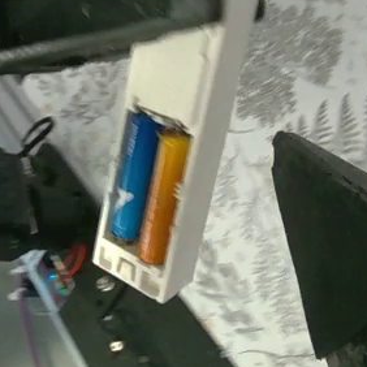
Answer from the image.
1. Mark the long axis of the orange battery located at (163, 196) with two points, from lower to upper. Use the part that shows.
(149, 263) and (177, 131)
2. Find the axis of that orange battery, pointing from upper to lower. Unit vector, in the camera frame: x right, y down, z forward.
(-0.21, 0.92, 0.34)
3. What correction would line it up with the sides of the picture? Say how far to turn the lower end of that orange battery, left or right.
Turn it 12° right.
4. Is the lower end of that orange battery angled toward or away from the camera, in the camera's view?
Away.
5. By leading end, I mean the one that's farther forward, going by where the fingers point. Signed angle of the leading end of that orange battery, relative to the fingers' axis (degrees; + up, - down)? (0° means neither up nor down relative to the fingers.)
51
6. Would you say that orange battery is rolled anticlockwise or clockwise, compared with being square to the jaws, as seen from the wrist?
Clockwise.
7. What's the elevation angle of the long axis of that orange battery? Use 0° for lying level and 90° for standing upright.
15°.
